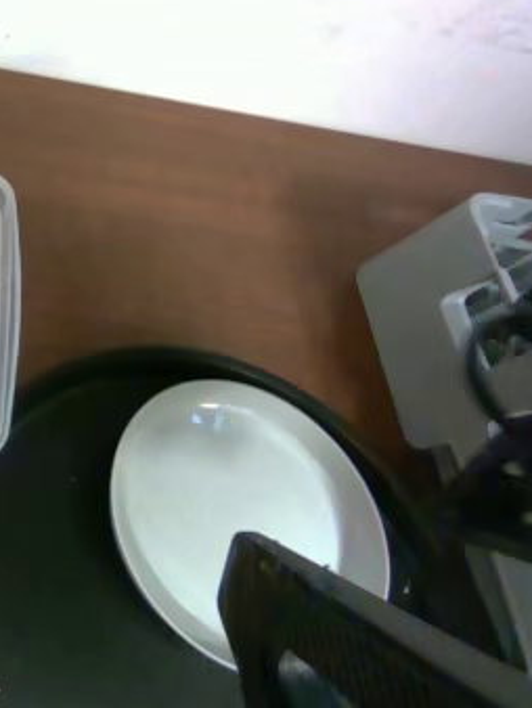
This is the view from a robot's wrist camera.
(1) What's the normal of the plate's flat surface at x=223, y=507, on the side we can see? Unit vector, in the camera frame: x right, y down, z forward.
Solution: (0.56, -0.43, -0.71)
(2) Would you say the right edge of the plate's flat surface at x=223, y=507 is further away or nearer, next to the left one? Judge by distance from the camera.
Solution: Further away.
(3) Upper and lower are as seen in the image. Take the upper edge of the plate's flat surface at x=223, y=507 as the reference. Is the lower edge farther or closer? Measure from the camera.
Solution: Closer.
